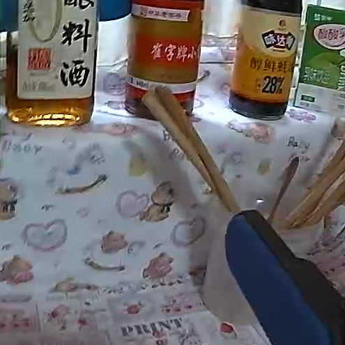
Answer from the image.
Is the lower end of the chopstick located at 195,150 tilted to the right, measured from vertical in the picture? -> Yes
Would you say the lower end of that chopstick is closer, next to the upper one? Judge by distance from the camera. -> No
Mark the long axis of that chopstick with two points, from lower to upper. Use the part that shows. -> 236,213 and 152,87
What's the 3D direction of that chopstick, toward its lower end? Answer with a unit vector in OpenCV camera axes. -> x=0.49, y=0.65, z=0.58
